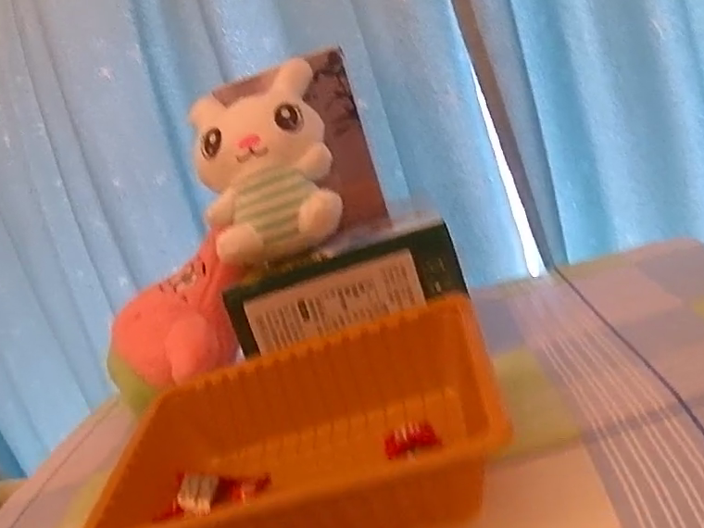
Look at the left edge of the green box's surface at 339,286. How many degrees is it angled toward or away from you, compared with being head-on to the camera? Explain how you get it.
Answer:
Normal (right, down, forward): x=-0.08, y=0.14, z=-0.99
Result: away from me by 6 degrees
